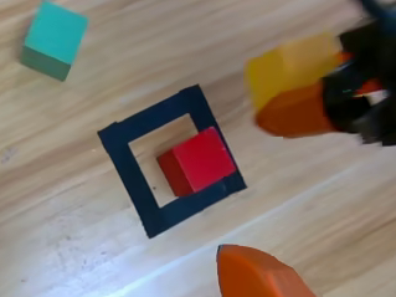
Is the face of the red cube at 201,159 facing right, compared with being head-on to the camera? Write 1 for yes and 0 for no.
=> 1
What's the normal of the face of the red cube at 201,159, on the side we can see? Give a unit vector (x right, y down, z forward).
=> (0.39, -0.13, -0.91)
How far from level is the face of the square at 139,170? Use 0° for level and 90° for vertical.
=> 0°
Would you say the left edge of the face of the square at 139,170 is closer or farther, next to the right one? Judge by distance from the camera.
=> Closer
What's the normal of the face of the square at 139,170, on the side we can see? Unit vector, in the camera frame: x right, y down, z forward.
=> (0.39, -0.18, -0.90)
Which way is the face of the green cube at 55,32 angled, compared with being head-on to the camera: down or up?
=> Up
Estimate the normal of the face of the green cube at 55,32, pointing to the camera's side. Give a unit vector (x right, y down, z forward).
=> (0.38, -0.18, -0.91)
